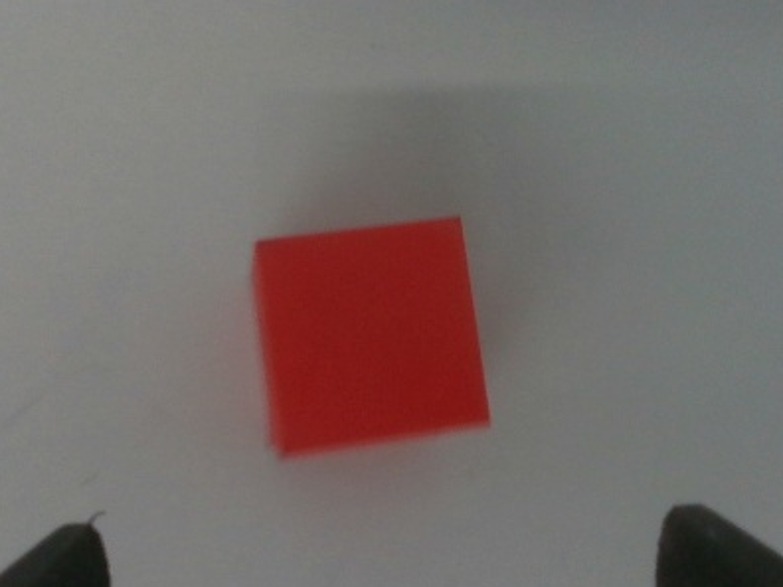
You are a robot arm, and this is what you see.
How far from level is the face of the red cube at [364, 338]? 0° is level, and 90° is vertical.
2 deg
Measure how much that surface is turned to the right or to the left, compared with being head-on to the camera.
7 deg right
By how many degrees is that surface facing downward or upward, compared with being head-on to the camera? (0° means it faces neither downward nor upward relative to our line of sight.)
8 deg up
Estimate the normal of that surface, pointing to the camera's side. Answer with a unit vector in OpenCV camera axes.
(0.15, -0.18, -0.97)
